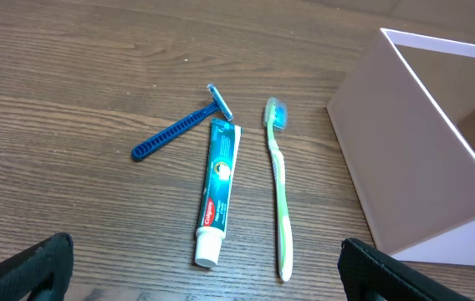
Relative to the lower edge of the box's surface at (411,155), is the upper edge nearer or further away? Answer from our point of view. Further away.
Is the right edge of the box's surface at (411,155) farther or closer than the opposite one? Closer.
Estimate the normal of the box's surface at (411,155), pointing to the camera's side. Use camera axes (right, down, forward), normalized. x=-0.97, y=-0.13, z=-0.22
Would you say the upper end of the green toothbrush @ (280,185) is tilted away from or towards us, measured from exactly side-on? Away.
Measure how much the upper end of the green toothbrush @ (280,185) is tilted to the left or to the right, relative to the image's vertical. 6° left.
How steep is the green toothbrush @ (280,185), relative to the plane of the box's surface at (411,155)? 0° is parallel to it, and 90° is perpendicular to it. 3°.
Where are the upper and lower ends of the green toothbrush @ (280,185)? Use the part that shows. (271,97) and (289,281)
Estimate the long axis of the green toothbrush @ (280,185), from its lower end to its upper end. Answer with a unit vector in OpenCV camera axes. x=0.01, y=-0.78, z=0.63
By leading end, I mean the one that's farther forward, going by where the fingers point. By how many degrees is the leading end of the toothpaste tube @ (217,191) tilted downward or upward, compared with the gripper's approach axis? 22° up.
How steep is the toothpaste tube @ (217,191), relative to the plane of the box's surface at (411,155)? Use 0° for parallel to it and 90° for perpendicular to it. 8°.
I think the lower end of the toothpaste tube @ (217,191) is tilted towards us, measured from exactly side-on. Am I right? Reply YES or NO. YES
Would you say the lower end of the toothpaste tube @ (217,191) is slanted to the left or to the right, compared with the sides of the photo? Left.
